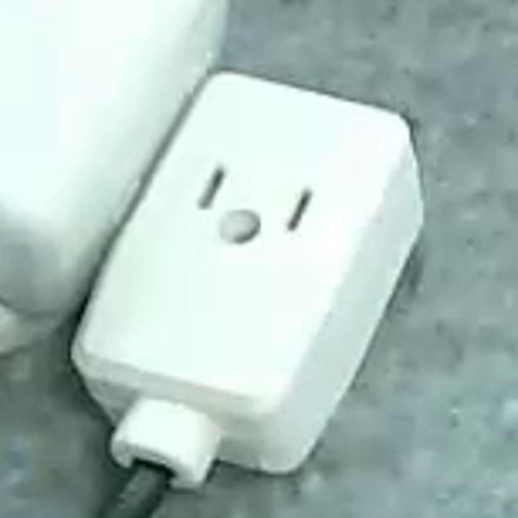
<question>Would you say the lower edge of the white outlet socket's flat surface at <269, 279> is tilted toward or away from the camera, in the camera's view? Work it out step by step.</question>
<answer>Normal (right, down, forward): [-0.07, -0.53, -0.84]
Result: toward the camera</answer>
